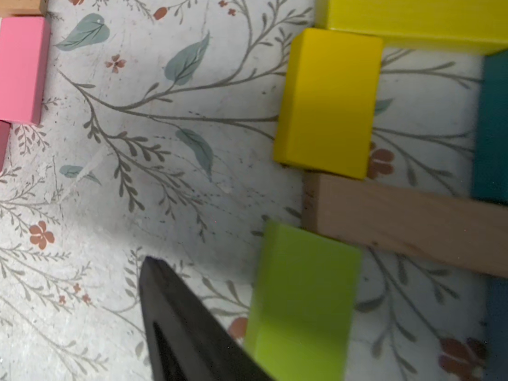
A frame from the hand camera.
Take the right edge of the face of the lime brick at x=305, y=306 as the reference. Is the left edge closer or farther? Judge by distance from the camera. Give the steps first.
Normal (right, down, forward): [0.28, 0.03, -0.96]
Result: closer
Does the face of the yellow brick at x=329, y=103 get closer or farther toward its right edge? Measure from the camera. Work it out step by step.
Normal (right, down, forward): [0.29, 0.03, -0.96]
Result: farther
